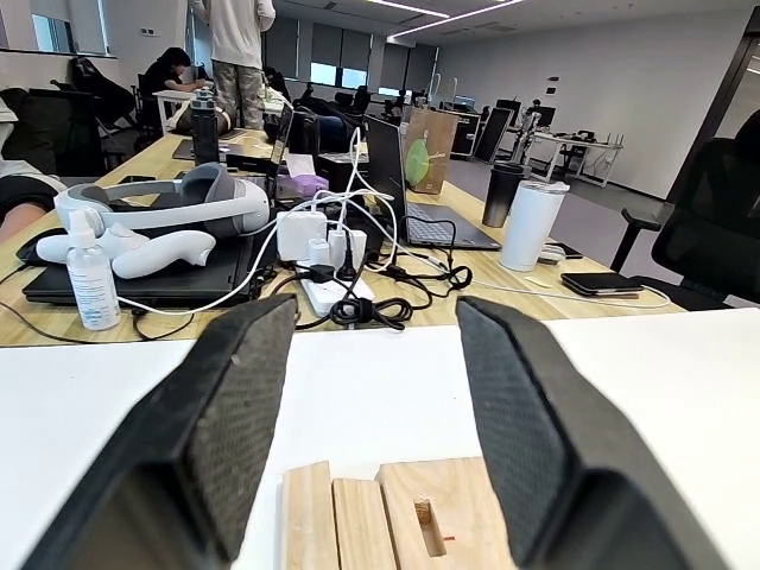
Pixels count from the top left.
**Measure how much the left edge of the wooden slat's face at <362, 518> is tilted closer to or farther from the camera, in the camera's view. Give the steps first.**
Normal (right, down, forward): x=0.14, y=-0.88, z=-0.46
Result: 7° closer

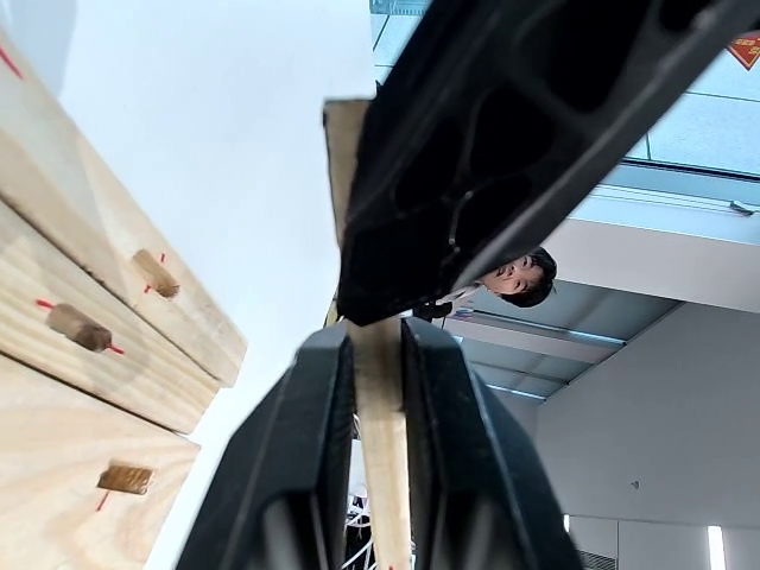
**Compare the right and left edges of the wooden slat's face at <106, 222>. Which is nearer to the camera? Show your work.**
Normal (right, down, forward): x=0.98, y=0.13, z=-0.16
Result: left

